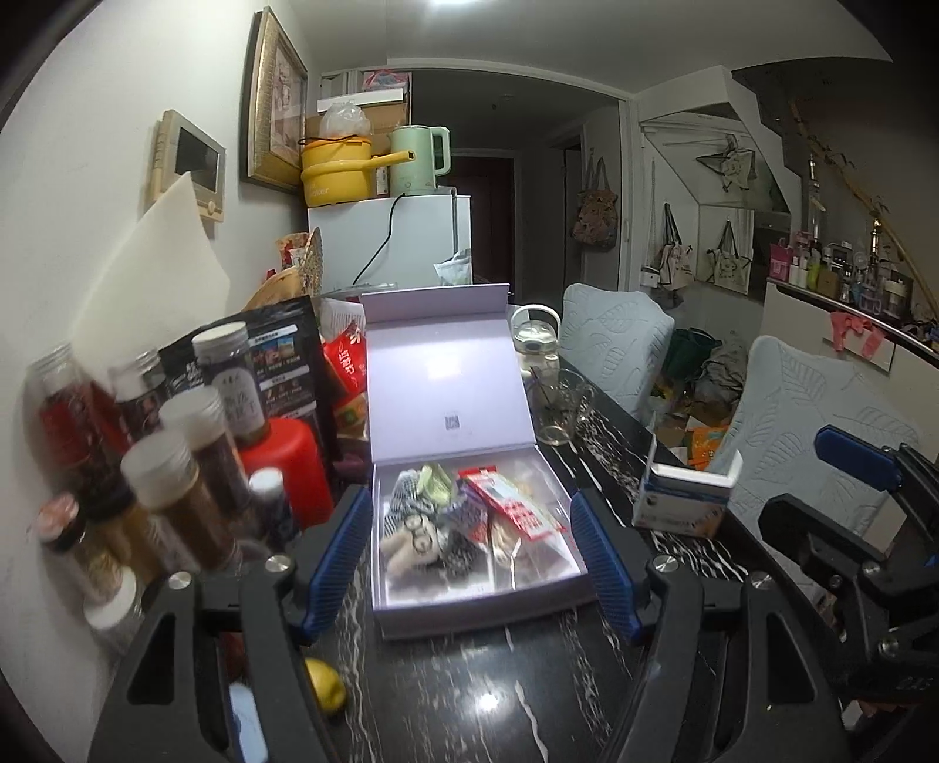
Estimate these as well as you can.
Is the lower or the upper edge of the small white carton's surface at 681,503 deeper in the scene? The lower edge.
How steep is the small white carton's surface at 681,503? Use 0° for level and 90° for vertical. 88°.
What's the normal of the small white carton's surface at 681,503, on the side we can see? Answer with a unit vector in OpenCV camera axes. x=-0.42, y=0.34, z=-0.84
